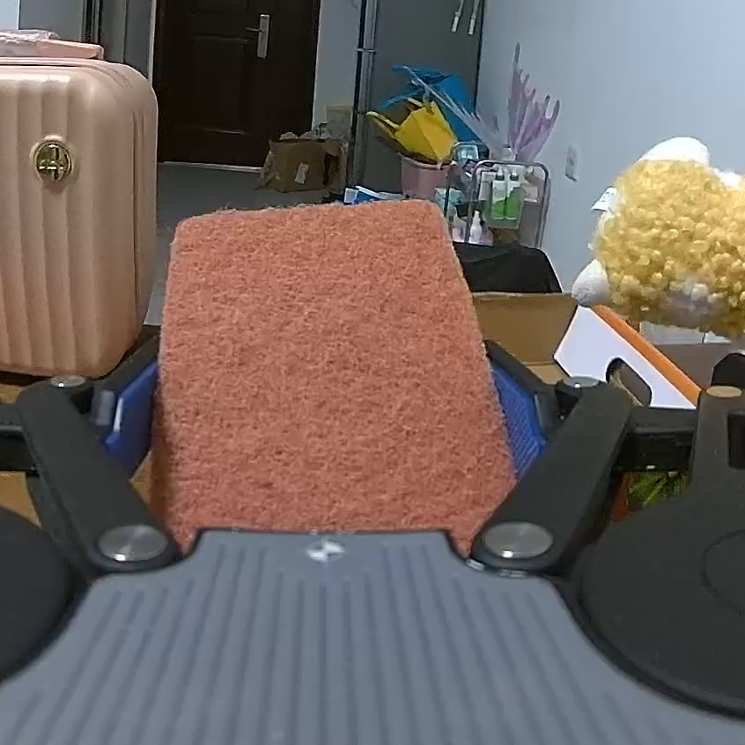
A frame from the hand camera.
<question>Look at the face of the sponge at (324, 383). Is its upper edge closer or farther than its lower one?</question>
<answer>Farther</answer>
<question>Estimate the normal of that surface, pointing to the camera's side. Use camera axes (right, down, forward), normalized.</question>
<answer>(0.03, -0.51, -0.86)</answer>
